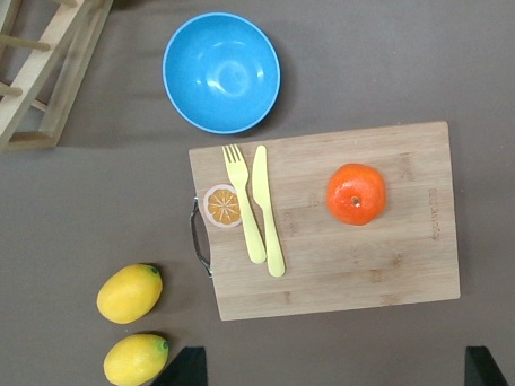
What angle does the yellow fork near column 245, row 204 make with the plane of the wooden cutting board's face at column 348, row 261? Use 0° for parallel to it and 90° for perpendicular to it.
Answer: 1 deg
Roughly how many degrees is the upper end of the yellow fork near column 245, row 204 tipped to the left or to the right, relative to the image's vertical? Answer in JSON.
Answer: {"direction": "left", "degrees": 14}
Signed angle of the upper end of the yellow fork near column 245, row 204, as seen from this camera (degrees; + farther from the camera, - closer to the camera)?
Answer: -8
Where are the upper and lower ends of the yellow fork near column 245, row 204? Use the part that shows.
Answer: column 230, row 145 and column 259, row 264
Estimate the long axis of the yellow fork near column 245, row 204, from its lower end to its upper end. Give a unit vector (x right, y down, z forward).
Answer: [-0.22, -0.97, -0.12]
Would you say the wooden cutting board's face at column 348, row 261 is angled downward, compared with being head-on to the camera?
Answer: Yes
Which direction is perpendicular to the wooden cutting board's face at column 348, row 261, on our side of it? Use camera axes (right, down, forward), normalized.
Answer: [-0.25, 0.19, -0.95]
